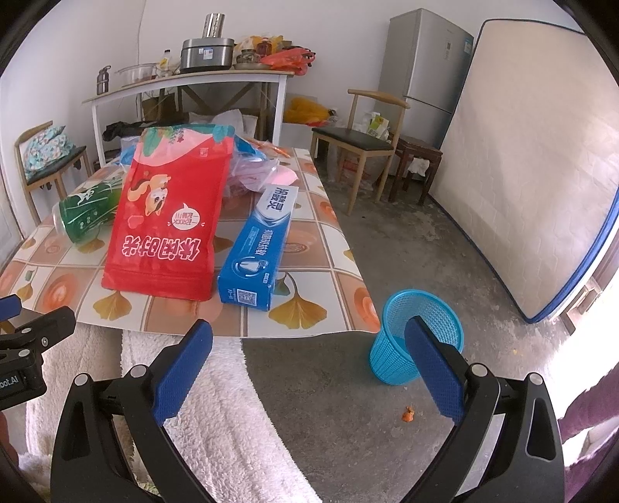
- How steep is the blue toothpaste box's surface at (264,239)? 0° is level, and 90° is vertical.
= 2 degrees
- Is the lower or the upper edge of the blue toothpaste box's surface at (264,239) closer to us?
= Lower
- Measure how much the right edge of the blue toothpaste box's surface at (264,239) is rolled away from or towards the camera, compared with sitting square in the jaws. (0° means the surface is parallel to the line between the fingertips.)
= Away by 8 degrees
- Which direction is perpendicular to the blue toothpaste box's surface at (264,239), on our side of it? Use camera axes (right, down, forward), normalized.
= x=0.15, y=-0.77, z=-0.62
